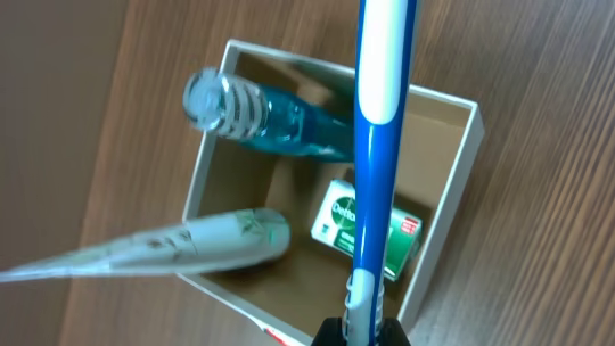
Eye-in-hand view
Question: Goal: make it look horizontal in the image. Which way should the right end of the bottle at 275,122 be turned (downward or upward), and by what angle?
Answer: turn it 18 degrees upward

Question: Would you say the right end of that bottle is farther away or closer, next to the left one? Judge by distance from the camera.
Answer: farther away

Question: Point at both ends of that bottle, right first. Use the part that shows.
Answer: 356,148 and 184,92

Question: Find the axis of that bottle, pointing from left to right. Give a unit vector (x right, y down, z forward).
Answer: [0.68, 0.13, 0.73]

